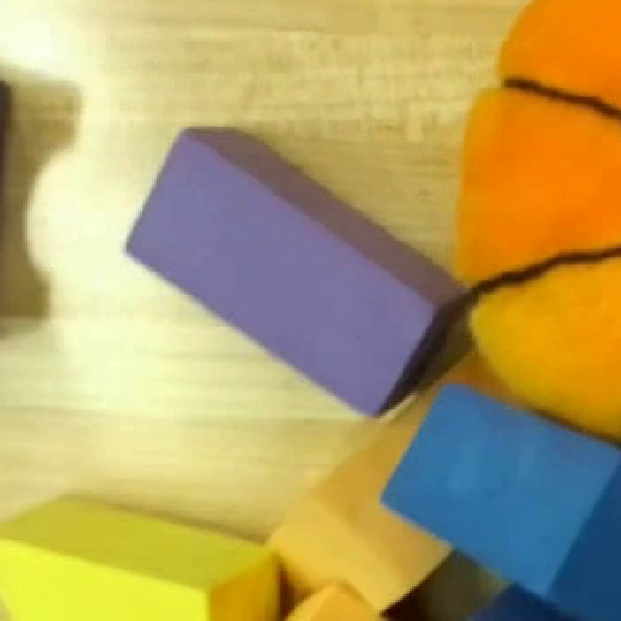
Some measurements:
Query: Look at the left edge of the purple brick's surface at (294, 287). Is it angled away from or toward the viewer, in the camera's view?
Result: Away from the viewer.
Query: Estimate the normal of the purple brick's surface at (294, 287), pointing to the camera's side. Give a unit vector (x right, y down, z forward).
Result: (-0.35, 0.11, -0.93)
